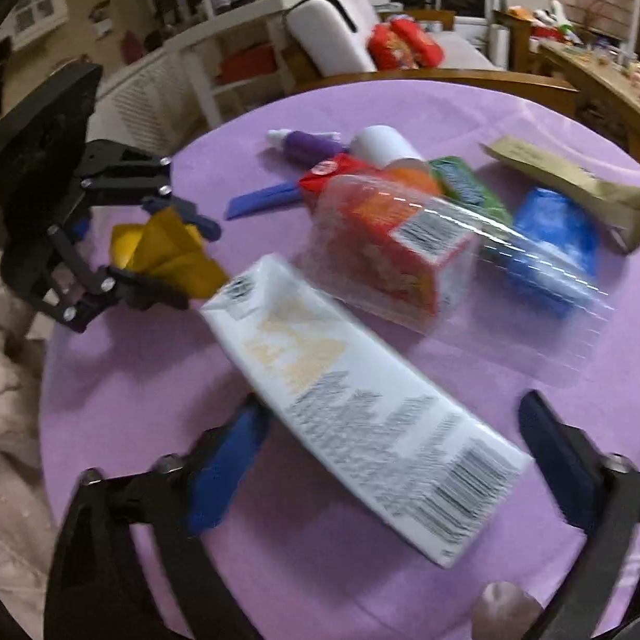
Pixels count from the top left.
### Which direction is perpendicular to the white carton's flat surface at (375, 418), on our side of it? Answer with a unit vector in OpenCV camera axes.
x=-0.22, y=-0.47, z=-0.85

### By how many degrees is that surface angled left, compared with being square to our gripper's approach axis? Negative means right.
3

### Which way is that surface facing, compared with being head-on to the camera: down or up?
Up.

